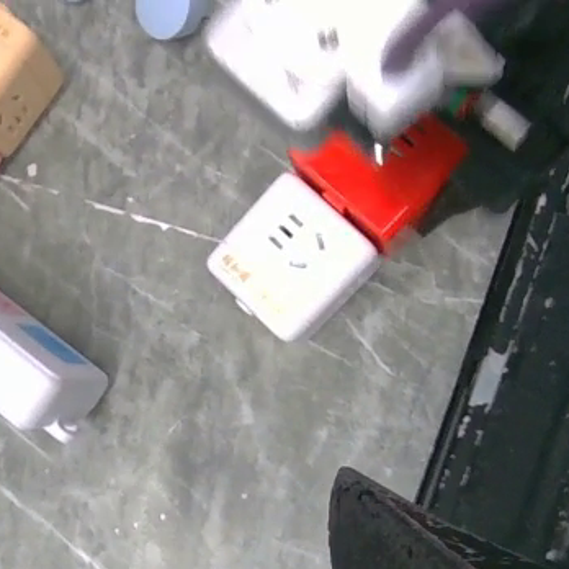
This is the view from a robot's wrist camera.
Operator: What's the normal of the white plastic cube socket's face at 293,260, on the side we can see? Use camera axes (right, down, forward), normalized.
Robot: [-0.12, -0.12, -0.99]
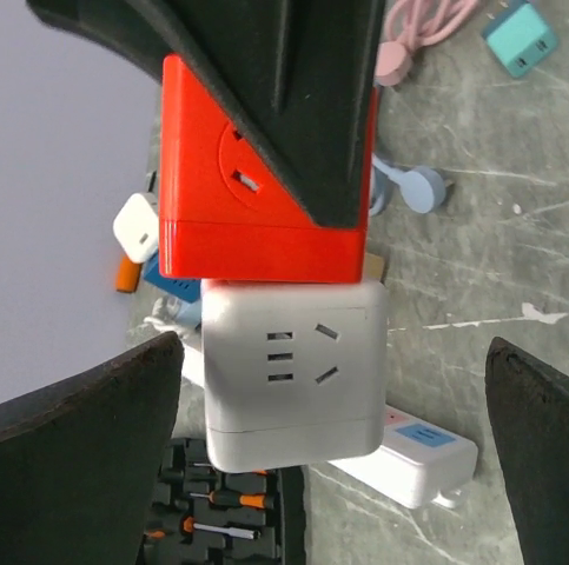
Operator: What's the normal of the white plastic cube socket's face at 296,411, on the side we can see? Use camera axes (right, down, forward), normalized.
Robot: [0.14, 0.14, -0.98]
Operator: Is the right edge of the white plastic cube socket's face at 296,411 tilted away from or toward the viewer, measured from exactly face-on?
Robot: Away.
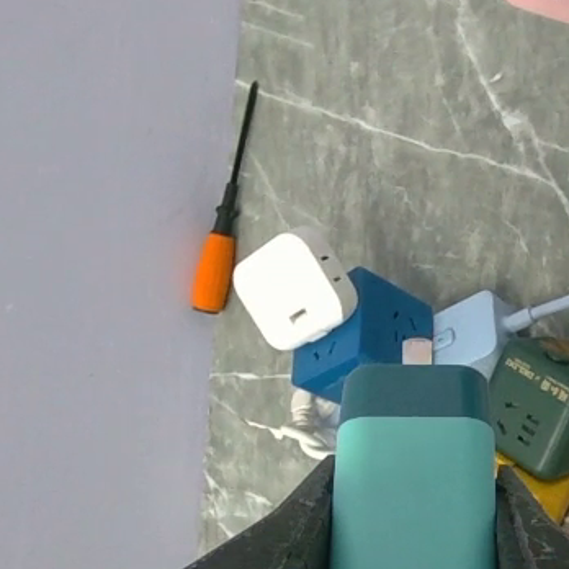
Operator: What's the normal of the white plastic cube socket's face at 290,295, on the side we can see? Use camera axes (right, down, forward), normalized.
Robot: [-0.59, 0.32, -0.74]
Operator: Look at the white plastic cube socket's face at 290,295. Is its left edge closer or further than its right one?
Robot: Further.
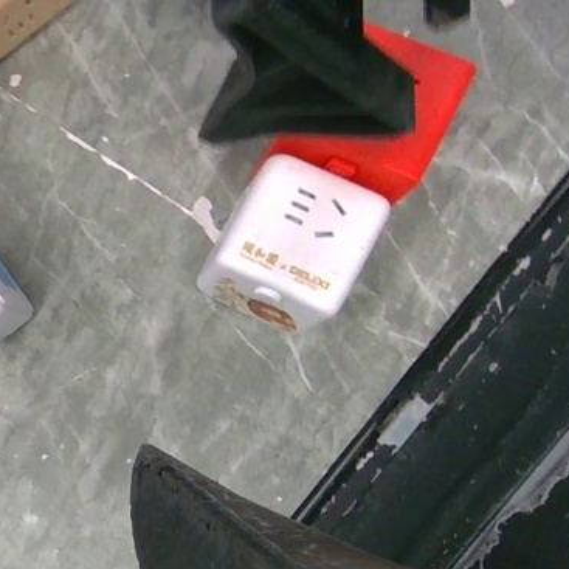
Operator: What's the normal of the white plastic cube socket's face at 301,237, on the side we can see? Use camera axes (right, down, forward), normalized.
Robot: [0.29, -0.24, -0.93]
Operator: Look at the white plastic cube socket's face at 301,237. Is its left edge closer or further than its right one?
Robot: Closer.
